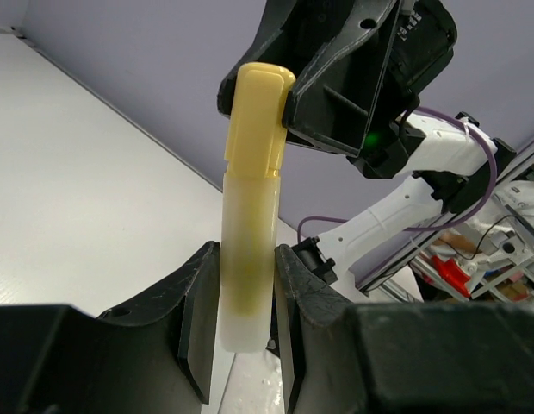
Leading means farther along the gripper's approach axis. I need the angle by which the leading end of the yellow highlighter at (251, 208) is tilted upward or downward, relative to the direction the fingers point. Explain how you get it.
Ends: upper (261, 63); lower (241, 352)
Axis, lower to upper (right, down, forward): [0.07, -0.99, -0.14]
Fingers: [-0.02, -0.77, 0.64]
Result: 48 degrees up
